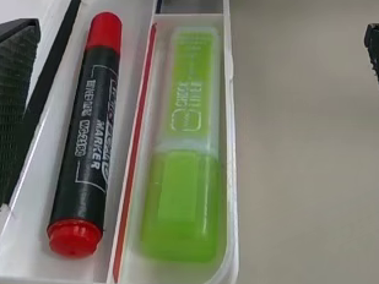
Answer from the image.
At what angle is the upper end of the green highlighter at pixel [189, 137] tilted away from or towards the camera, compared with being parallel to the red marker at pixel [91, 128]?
1° away from the camera.
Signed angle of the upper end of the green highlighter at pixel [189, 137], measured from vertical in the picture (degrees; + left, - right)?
-5
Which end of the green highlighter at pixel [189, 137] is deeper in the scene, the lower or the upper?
The upper end.
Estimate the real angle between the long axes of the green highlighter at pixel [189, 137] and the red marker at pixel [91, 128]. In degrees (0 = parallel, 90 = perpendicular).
6°.
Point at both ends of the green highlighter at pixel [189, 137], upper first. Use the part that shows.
[198, 25] and [178, 261]
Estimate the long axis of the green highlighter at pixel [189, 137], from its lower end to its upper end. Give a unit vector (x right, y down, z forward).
(0.07, -0.78, 0.62)
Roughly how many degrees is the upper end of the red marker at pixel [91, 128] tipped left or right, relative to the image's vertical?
9° right.
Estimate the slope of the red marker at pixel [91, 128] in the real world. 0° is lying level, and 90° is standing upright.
1°.
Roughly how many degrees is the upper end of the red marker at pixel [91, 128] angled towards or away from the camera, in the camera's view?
41° away from the camera.
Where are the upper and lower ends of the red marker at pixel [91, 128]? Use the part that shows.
[108, 12] and [71, 257]
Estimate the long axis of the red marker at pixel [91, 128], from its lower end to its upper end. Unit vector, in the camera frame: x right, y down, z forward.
(-0.03, -0.79, 0.61)
